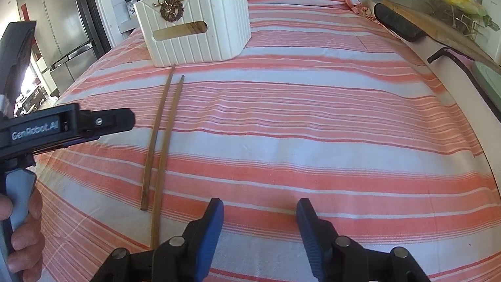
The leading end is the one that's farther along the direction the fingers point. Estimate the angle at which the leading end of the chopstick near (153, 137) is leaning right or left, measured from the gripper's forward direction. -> 14 degrees left
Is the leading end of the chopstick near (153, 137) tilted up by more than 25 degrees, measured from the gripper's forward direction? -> Yes
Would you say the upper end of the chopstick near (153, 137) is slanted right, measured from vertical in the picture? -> Yes
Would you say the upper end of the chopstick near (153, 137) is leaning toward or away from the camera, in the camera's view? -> Away
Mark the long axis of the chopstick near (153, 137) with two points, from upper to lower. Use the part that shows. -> (173, 66) and (143, 210)
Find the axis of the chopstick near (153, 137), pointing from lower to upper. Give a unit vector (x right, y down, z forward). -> [-0.17, -0.72, 0.67]
